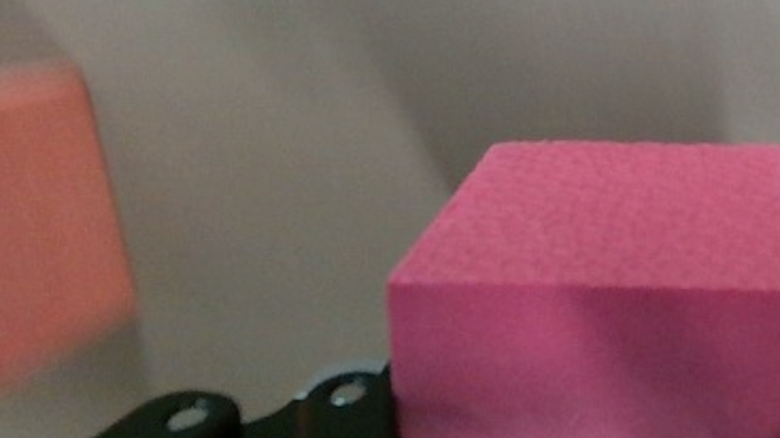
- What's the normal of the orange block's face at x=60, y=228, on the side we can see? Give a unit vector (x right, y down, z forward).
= x=0.90, y=-0.07, z=-0.44
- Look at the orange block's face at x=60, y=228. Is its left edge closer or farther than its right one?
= Closer
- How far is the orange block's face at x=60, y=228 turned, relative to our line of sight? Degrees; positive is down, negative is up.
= -4
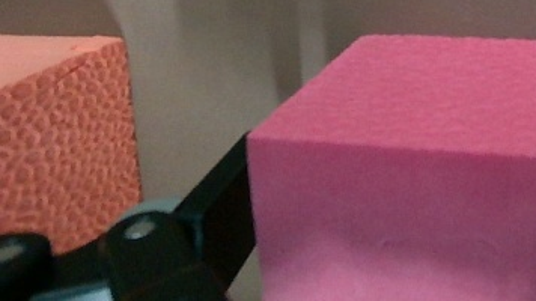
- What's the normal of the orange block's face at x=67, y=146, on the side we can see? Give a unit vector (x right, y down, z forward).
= x=0.89, y=0.10, z=-0.44
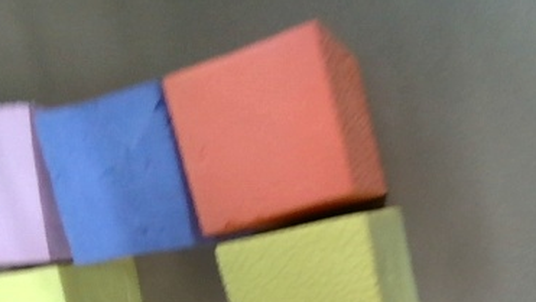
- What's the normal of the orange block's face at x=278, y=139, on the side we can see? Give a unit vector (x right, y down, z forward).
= x=-0.40, y=-0.06, z=-0.91
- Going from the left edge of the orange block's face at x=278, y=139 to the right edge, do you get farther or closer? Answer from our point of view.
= Closer
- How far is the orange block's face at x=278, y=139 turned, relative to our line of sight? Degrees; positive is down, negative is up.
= -5
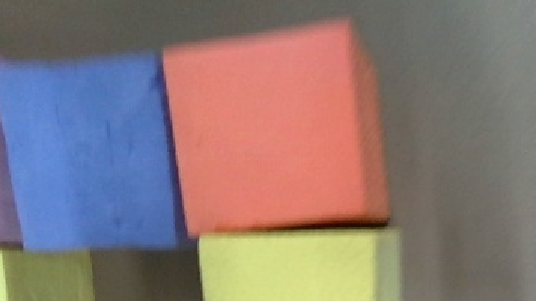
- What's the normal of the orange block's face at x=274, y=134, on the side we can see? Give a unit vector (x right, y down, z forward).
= x=-0.34, y=-0.11, z=-0.94
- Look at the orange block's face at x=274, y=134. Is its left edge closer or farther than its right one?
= Farther
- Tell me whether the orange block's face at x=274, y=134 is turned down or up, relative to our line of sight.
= Up
